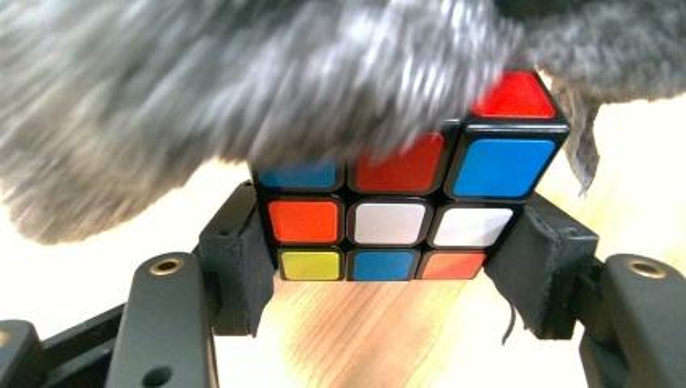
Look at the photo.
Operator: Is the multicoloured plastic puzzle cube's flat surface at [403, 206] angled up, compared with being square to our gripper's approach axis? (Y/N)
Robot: N
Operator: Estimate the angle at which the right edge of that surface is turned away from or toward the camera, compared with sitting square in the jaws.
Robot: away by 1 deg
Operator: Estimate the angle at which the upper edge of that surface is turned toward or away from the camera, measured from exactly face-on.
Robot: toward by 46 deg
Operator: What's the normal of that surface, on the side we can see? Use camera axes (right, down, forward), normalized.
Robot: [0.02, 0.68, -0.73]
